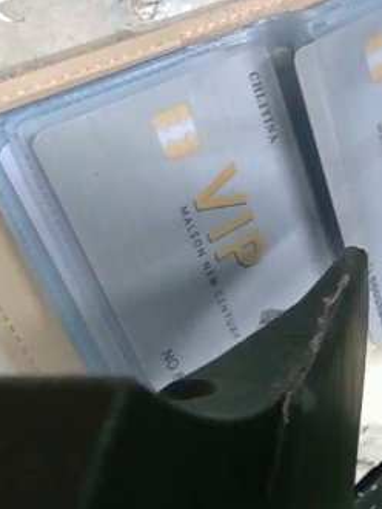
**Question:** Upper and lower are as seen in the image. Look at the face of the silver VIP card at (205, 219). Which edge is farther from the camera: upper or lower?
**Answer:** Lower.

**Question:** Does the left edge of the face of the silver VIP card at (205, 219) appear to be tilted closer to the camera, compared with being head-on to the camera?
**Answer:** Yes.

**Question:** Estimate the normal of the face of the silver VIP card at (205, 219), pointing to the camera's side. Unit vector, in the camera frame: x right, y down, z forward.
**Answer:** x=0.32, y=0.33, z=-0.89

